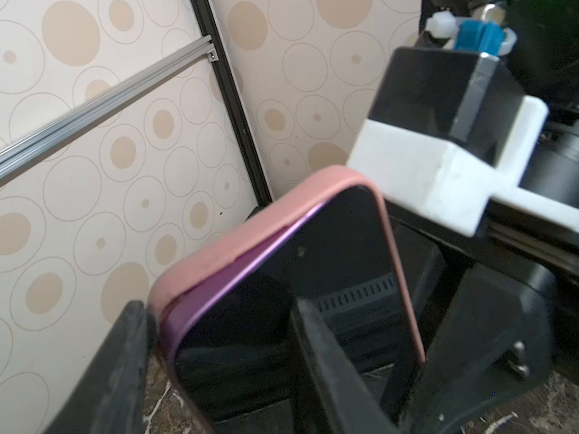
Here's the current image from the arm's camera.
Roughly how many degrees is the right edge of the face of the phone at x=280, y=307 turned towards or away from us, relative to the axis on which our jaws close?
Away by 25 degrees.
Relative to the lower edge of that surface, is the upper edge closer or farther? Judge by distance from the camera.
Closer.
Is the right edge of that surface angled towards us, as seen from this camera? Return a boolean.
False
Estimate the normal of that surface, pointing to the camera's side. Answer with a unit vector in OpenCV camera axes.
(0.59, 0.40, -0.71)
